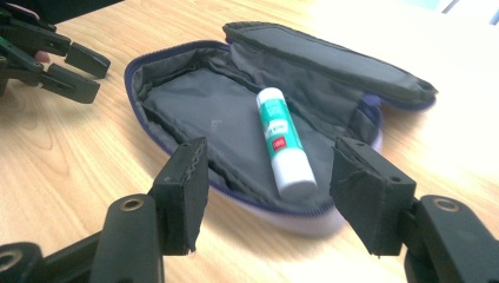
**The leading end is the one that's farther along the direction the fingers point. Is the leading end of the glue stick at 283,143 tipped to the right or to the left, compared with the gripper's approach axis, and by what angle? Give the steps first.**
Ends: upper 266,88; lower 300,199
Axis, lower to upper (right, down, forward): [-0.15, -0.76, 0.63]
Fingers: [-0.01, -0.31, 0.95]
Result: 10° left

